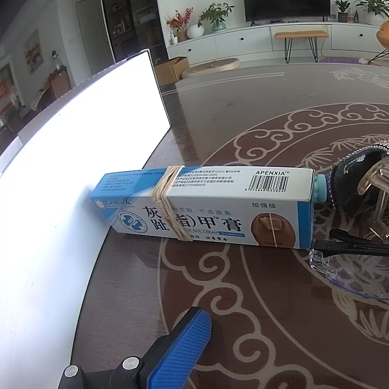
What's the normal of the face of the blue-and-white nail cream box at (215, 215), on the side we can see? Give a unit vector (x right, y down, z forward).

[-0.36, 0.71, -0.60]

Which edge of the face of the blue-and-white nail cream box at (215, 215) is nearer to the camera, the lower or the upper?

Upper.

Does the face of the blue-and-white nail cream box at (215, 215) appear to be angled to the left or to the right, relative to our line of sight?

Left.

